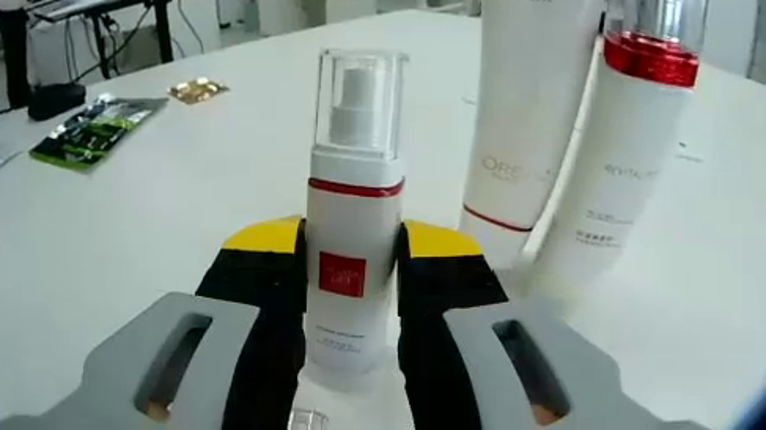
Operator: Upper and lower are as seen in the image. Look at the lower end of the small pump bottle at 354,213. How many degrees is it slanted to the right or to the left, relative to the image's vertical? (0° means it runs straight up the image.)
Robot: 3° to the left
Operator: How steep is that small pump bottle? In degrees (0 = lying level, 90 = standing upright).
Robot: 69°
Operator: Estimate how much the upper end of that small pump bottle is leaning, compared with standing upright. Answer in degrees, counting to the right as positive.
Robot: 5
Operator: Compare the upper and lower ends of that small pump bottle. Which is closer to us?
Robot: the upper end
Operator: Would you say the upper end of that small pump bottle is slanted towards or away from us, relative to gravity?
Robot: away from us
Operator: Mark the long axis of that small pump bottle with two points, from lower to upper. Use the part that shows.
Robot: 344,372 and 363,51
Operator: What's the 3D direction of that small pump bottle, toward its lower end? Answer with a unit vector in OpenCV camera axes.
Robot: (-0.07, 0.92, 0.38)
